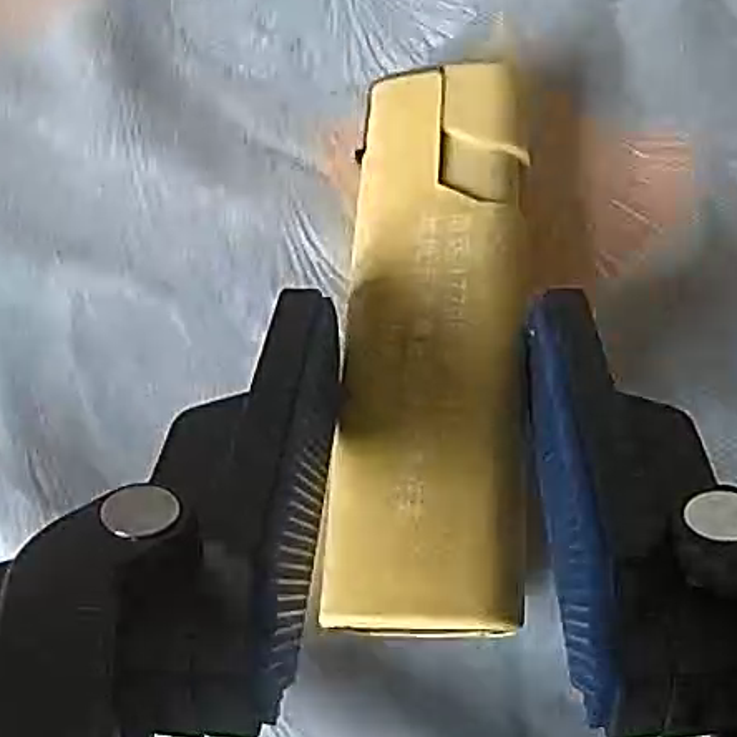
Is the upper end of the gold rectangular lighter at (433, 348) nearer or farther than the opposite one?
farther
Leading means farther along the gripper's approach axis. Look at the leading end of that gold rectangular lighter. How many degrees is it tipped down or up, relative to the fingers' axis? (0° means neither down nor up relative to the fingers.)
29 degrees up
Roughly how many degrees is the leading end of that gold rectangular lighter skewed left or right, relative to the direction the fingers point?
4 degrees right
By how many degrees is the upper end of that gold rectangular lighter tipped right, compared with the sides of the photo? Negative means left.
4
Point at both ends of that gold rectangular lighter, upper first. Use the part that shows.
(452, 59) and (414, 635)
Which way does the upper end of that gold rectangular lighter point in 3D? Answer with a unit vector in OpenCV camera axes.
x=0.09, y=-0.88, z=0.47
